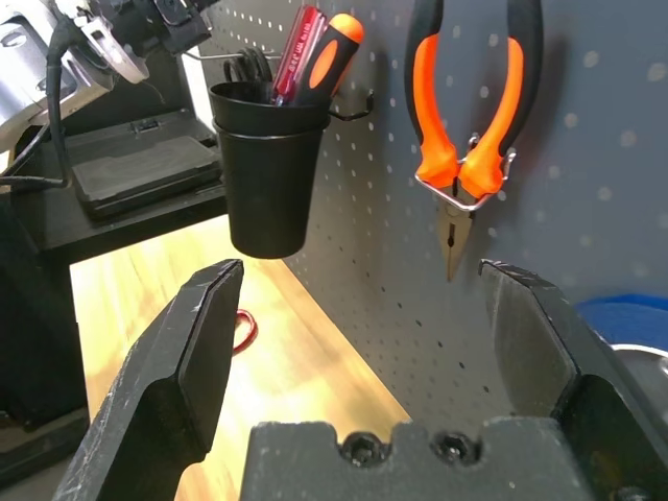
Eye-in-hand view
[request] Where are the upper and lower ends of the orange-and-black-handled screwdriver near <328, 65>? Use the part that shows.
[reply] <352, 16> and <305, 109>
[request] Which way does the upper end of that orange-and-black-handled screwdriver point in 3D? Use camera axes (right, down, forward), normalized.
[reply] x=0.48, y=-0.73, z=-0.48
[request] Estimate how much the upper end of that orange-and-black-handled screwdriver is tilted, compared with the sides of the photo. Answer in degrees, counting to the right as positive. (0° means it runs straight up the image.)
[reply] 27
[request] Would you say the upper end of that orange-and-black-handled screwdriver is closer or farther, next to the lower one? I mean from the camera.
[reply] Closer.
